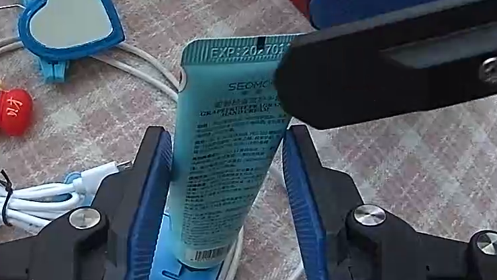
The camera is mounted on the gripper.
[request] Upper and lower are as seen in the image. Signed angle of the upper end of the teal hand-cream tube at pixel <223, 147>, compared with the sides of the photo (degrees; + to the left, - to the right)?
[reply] -14
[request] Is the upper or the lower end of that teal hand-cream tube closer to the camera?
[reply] upper
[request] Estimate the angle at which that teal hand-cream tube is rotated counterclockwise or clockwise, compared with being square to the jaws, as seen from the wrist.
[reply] 10 degrees CW
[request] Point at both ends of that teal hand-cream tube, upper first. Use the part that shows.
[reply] <252, 25> and <193, 267>
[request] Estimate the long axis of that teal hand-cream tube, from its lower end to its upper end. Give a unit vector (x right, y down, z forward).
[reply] x=0.22, y=-0.77, z=-0.59
